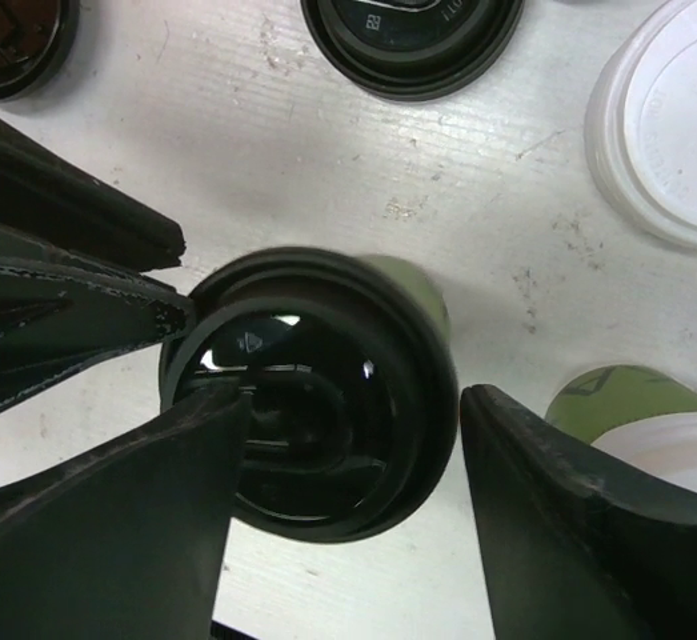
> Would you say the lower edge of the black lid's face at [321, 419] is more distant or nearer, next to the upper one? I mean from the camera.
More distant.
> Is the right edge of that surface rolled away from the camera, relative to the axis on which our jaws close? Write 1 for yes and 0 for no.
0
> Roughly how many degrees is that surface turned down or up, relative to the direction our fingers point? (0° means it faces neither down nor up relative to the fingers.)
Up by 39 degrees.
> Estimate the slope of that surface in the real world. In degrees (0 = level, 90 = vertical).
2 degrees.
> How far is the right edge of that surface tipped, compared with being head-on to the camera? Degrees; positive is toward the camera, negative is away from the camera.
15
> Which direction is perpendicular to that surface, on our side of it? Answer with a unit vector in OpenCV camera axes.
[-0.20, 0.19, -0.96]
